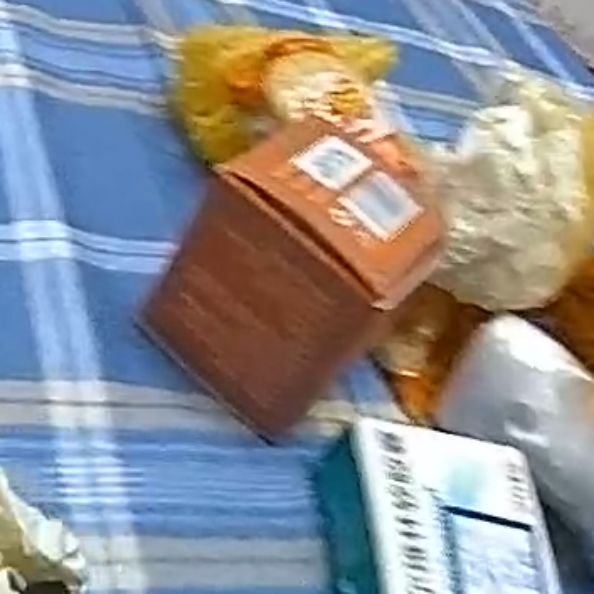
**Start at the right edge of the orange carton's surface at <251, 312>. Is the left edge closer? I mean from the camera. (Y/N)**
N

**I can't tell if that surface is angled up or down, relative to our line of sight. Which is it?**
down

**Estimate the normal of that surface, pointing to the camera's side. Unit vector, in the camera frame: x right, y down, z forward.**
x=-0.45, y=0.38, z=-0.81

